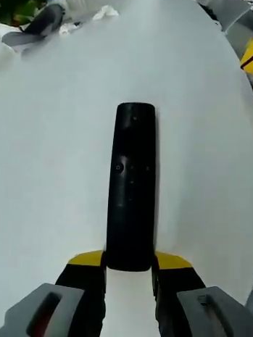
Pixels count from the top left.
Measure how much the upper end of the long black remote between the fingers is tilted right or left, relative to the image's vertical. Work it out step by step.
Ends: upper <133, 102>; lower <130, 271>
Result: 1° right.
